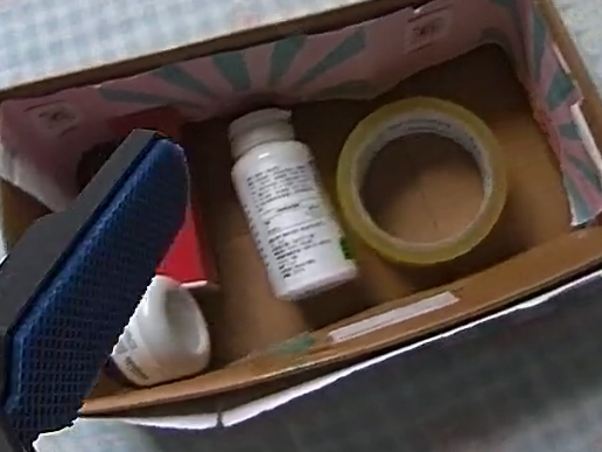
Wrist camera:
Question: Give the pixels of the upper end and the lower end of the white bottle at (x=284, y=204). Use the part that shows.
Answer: (x=253, y=111) and (x=319, y=295)

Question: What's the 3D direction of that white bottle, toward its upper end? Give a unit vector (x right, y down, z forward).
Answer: x=-0.32, y=-0.91, z=0.26

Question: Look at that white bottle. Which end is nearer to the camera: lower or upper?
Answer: Lower.

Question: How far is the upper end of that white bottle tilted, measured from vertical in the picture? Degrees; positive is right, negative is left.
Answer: -20

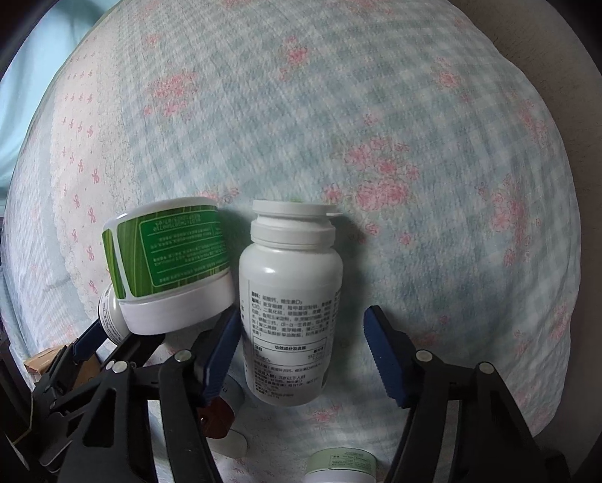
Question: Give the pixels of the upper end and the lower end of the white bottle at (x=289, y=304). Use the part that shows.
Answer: (x=293, y=201) and (x=286, y=406)

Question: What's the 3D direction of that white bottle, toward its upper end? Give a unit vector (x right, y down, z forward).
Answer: x=0.05, y=-0.99, z=-0.10

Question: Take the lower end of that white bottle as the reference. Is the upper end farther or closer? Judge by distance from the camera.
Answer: Closer.

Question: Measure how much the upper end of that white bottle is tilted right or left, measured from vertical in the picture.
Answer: 2 deg right.

